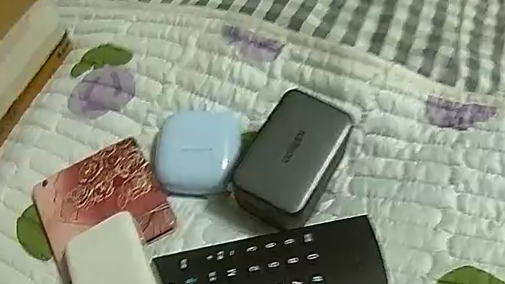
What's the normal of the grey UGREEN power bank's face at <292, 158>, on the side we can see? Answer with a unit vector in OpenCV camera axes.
x=-0.08, y=-0.45, z=-0.89
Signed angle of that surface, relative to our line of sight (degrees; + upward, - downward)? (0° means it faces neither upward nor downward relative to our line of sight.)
25
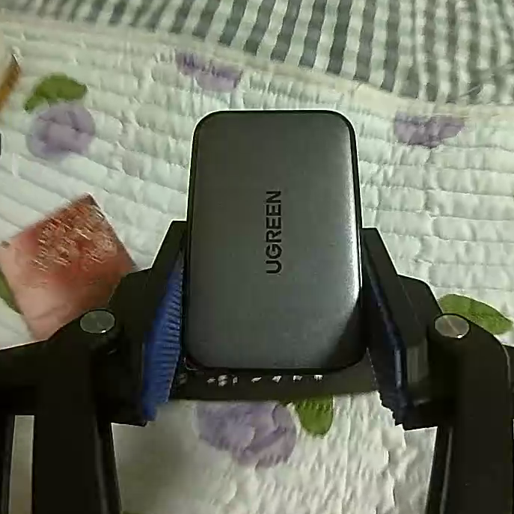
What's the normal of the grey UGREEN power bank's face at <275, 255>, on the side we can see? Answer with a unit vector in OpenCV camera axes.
x=-0.11, y=-0.28, z=-0.95
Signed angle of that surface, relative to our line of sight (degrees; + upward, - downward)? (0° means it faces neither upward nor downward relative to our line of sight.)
16
